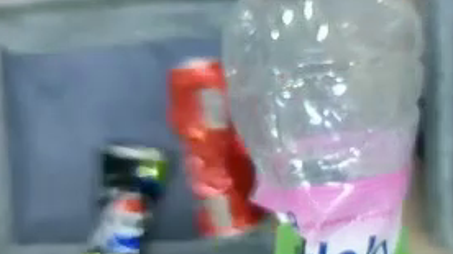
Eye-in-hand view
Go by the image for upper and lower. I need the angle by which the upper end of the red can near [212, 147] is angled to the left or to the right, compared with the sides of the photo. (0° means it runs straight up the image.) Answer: left by 16°
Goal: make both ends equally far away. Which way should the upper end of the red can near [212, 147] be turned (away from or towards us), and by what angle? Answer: turn it towards us by 1°
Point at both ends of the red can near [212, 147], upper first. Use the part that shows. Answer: [188, 59] and [237, 234]
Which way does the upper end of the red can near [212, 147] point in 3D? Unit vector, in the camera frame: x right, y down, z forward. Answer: (-0.27, -0.96, 0.04)
